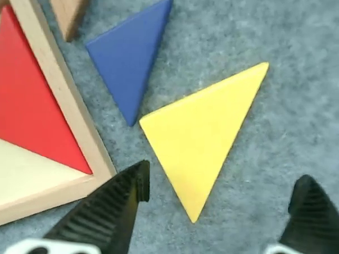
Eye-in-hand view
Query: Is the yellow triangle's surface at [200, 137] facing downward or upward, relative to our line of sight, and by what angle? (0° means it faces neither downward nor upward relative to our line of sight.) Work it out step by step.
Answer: Normal (right, down, forward): x=-0.12, y=0.31, z=-0.94
Result: 20 degrees downward.
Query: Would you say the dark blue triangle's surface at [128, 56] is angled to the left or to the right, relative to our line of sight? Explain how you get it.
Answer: Normal (right, down, forward): x=-0.09, y=0.29, z=-0.95
Result: To the left.
